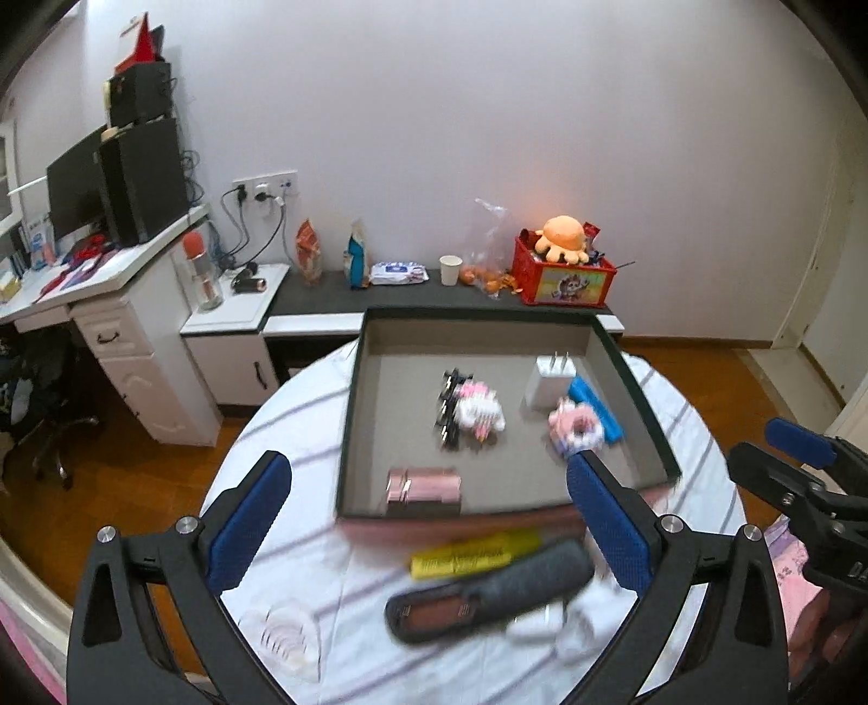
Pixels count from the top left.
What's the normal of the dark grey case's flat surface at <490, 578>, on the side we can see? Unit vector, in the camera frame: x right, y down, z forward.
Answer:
(-0.10, -0.75, -0.65)
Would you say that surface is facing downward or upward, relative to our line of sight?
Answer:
Up.
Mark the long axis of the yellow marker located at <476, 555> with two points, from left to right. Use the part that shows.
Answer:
<409, 569> and <541, 536>
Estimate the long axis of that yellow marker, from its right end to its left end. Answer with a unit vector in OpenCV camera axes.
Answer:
(-0.97, 0.11, -0.19)
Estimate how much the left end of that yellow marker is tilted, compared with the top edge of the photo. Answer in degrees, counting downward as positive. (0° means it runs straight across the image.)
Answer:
14
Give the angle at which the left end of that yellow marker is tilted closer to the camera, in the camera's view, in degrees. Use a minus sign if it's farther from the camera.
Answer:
13
